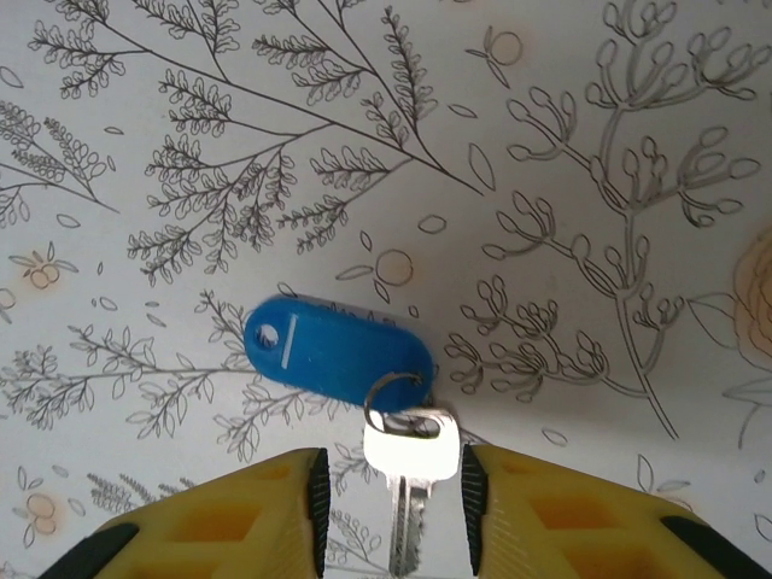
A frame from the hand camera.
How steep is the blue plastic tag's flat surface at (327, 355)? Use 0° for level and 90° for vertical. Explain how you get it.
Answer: Normal (right, down, forward): x=-0.15, y=0.09, z=-0.98
Up: x=-0.12, y=0.19, z=-0.97
Result: 6 degrees
